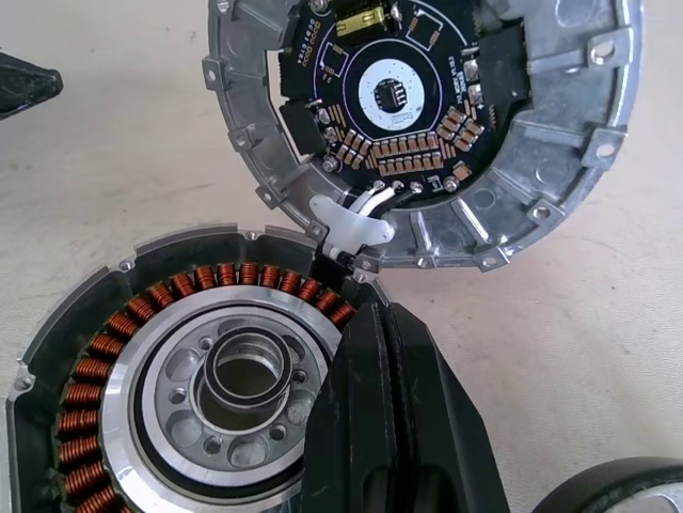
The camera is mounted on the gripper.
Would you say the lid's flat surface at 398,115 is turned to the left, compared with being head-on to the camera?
yep
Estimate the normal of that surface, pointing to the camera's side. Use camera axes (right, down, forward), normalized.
x=-0.30, y=0.42, z=-0.86
